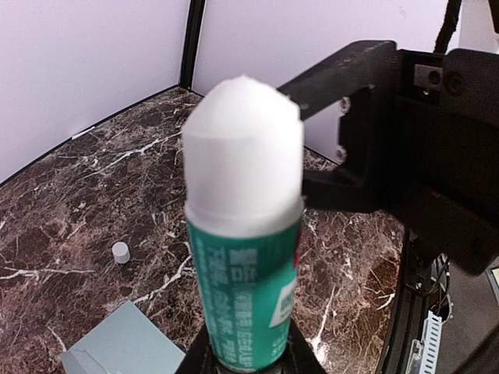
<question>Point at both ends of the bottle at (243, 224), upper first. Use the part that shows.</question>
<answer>(234, 76) and (253, 371)</answer>
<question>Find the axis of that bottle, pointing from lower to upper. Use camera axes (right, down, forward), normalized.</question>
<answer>[-0.05, -0.95, -0.32]</answer>
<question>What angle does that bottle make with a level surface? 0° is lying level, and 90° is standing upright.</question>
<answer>59°</answer>
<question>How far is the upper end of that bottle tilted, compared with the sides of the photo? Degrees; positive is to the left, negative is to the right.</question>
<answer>4</answer>
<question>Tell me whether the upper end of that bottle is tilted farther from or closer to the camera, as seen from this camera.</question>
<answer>Closer to the camera</answer>
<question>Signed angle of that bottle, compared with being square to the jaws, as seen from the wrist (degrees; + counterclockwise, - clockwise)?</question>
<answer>2</answer>
